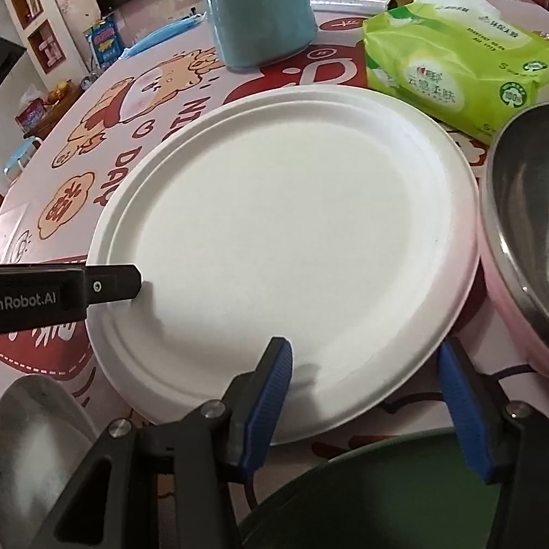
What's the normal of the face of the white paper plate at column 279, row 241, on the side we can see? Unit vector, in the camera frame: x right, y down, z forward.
[-0.33, -0.45, -0.83]

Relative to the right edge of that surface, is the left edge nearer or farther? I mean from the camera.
Farther

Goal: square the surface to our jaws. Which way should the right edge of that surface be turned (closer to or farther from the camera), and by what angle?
Turn it farther from the camera by 6°

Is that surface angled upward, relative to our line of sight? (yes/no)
Yes

